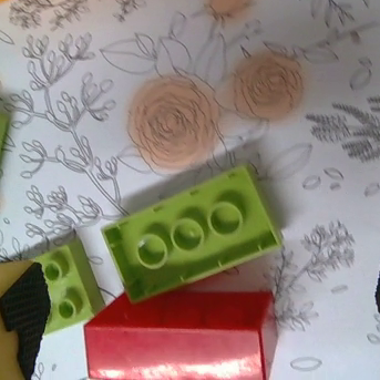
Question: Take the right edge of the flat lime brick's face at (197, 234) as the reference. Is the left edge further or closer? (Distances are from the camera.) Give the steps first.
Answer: Normal (right, down, forward): x=-0.32, y=0.09, z=-0.94
Result: Further

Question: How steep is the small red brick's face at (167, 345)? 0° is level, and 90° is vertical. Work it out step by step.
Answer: Normal (right, down, forward): x=-0.31, y=0.14, z=-0.94
Up: x=-0.30, y=0.15, z=-0.94
Result: 0 degrees

